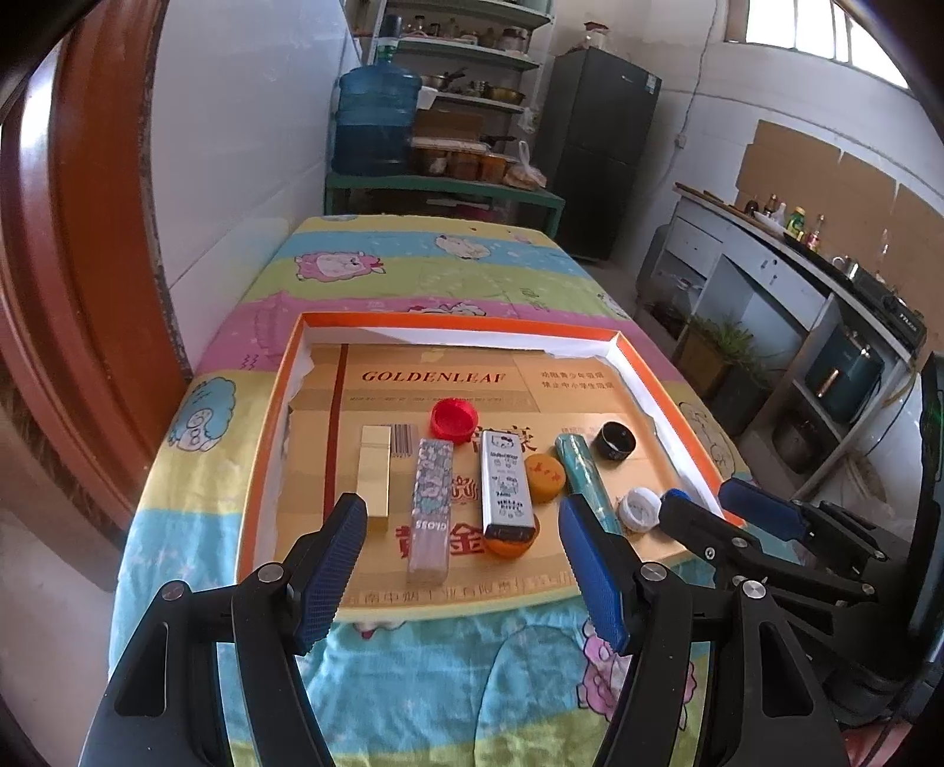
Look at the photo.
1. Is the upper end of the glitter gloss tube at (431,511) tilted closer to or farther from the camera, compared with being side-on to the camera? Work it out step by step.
Ends: upper (434,438); lower (430,584)
Axis, lower to upper (right, down, forward): (-0.03, -0.70, 0.71)
Result: Farther.
